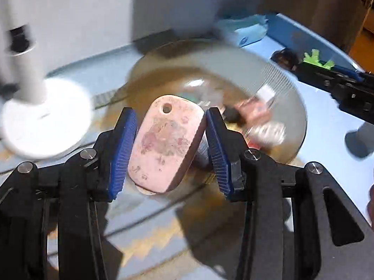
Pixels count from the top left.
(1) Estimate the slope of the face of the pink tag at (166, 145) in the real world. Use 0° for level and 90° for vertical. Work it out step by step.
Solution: Normal (right, down, forward): (0.05, -0.18, -0.98)
Up: (0.18, -0.52, -0.83)
Result: 23°
